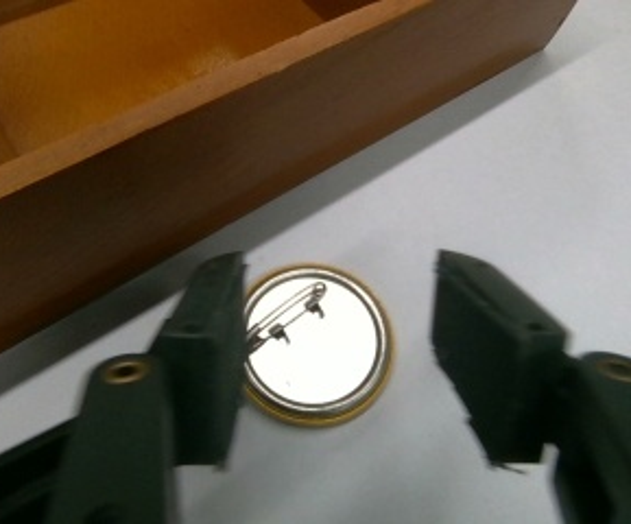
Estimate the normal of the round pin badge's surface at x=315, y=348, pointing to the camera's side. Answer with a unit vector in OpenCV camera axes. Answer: (0.12, -0.40, -0.91)
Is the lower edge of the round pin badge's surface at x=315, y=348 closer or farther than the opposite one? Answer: closer
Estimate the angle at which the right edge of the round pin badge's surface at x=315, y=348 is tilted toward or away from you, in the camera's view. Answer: away from me by 7°
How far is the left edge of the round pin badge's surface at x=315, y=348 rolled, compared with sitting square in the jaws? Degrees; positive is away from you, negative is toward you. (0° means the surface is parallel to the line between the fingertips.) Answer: -4
